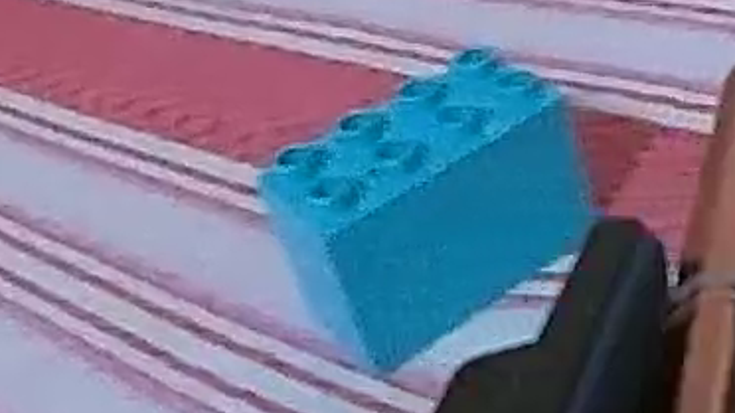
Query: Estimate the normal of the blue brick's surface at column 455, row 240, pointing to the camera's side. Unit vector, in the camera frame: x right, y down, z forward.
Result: (0.47, 0.38, -0.80)
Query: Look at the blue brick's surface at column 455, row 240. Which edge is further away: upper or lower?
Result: Lower.
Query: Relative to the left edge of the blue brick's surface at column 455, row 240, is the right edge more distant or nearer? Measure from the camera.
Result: More distant.
